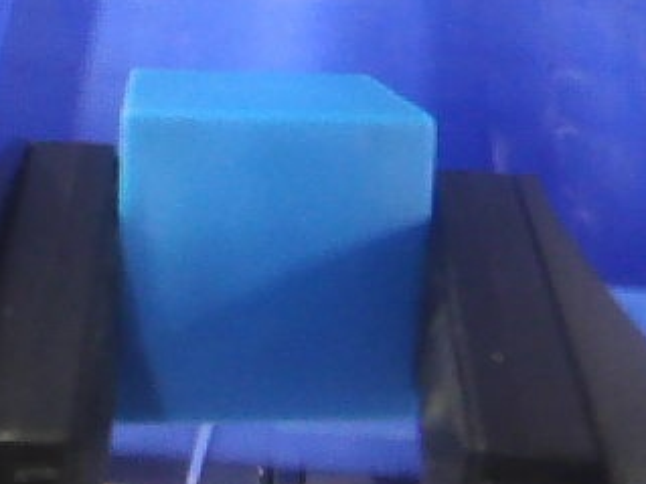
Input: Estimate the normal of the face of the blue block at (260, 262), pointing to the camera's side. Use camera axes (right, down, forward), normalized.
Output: x=0.11, y=0.50, z=-0.86
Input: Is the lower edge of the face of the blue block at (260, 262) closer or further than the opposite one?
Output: Further
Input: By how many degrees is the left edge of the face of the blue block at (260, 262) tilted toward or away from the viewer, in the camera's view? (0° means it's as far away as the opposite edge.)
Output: Toward by 3 degrees
